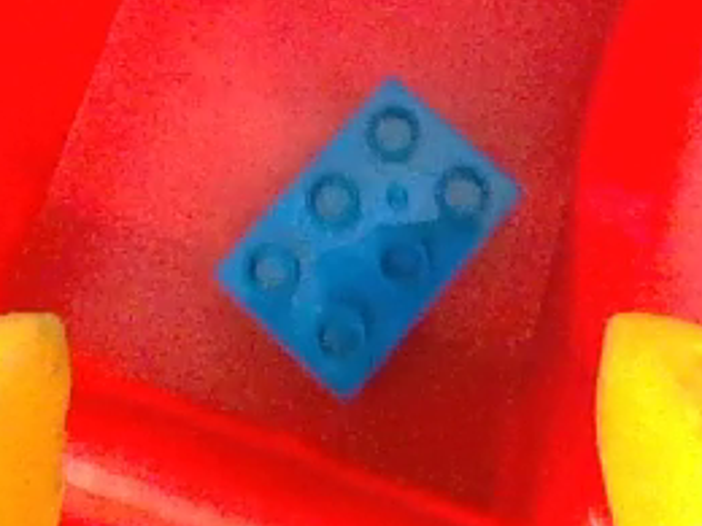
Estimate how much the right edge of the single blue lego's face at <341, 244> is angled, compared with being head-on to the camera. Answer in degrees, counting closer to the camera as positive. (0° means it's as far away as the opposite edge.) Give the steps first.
Normal (right, down, forward): (-0.07, 0.02, -1.00)
Result: 5
